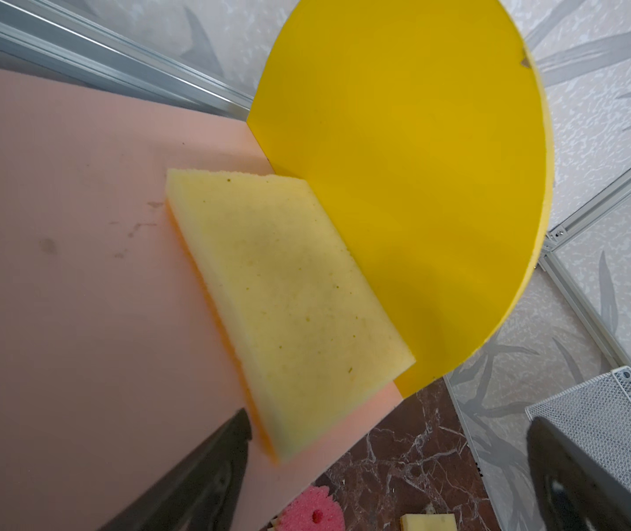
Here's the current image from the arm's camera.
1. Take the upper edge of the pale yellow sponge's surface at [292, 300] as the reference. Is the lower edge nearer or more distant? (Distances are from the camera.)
nearer
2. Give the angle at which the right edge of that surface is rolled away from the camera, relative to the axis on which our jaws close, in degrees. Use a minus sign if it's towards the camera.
35
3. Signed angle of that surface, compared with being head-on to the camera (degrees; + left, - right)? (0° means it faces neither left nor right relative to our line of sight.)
-25
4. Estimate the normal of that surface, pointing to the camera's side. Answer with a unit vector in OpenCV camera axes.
(0.43, -0.57, -0.70)
